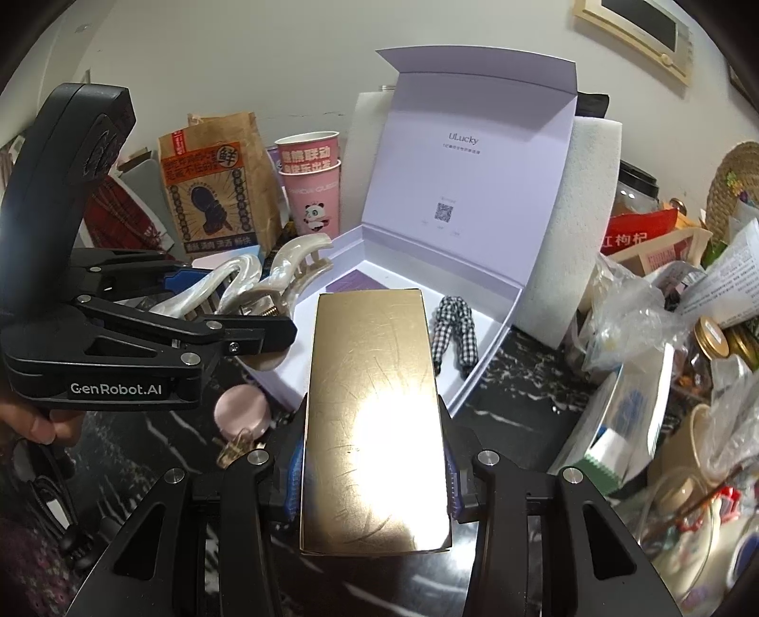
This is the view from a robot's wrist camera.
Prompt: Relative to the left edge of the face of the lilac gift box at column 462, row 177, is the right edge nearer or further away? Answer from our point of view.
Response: Nearer.

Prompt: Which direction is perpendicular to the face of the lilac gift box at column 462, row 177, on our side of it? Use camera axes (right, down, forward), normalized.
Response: (-0.59, 0.20, -0.78)

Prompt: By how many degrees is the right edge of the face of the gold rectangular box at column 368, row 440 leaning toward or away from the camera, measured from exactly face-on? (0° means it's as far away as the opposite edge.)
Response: Toward the camera by 4°.

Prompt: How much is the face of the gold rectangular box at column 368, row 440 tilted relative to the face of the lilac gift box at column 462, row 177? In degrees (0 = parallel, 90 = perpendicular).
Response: 60°.

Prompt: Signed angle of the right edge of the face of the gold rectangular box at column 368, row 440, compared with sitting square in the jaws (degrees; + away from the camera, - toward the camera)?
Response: -3

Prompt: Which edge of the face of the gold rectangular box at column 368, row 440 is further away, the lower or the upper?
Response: The upper edge.

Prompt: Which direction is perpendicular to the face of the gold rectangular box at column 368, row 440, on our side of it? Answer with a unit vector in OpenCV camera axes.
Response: (-0.03, -0.63, -0.78)

